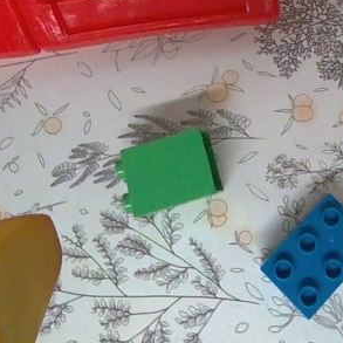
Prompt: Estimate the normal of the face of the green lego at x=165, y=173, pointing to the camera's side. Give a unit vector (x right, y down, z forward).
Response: [-0.22, -0.01, -0.98]

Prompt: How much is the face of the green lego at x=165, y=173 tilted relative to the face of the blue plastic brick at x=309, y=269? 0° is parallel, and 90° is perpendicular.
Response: 1 deg

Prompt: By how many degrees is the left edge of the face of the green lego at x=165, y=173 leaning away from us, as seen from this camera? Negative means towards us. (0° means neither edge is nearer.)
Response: 13

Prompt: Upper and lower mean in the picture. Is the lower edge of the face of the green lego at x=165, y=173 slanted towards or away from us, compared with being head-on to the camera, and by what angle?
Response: 0 deg

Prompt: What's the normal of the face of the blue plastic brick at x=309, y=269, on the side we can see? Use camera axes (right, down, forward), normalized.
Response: [-0.22, -0.02, -0.98]

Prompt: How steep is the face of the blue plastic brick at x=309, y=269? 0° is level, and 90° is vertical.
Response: 0 deg

